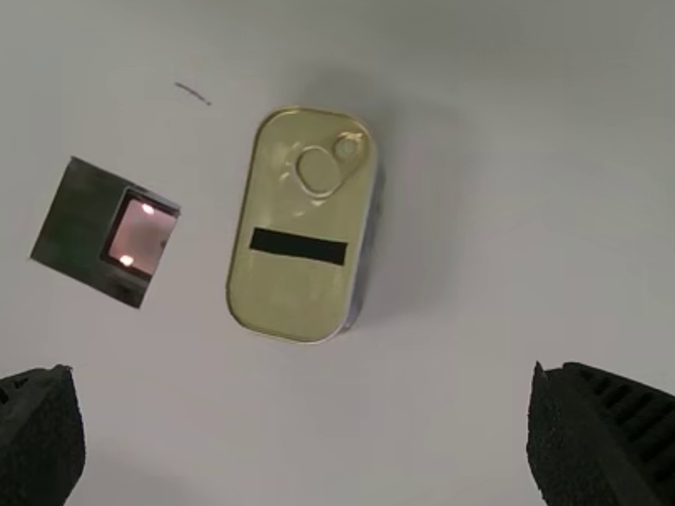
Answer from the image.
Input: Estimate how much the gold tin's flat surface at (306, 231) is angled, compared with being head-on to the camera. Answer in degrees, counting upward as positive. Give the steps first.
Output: Normal (right, down, forward): (-0.15, -0.16, -0.98)
Result: 11
